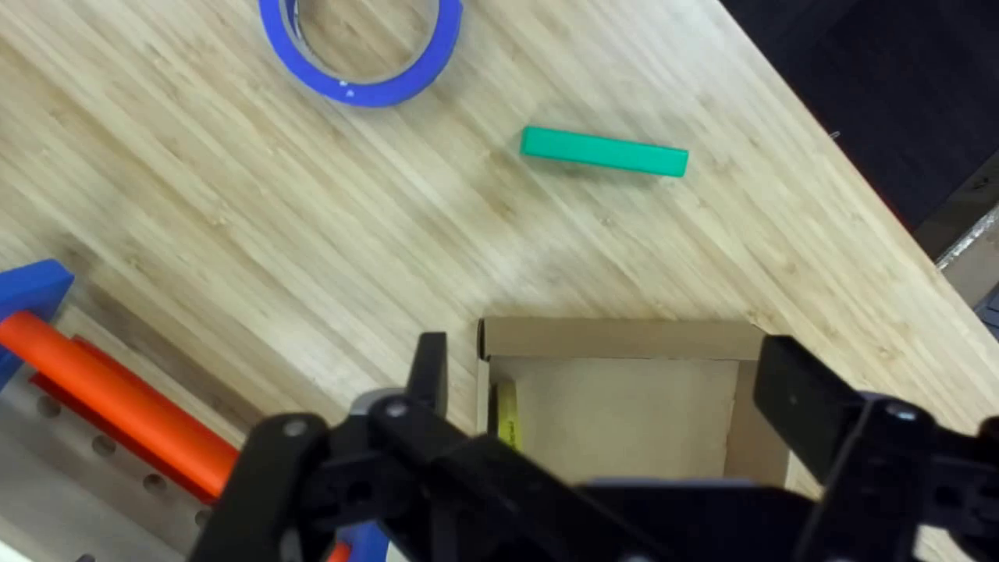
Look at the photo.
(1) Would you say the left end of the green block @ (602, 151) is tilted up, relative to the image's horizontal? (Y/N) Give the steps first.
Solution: Ends: left (521, 138); right (686, 165)
Result: Y
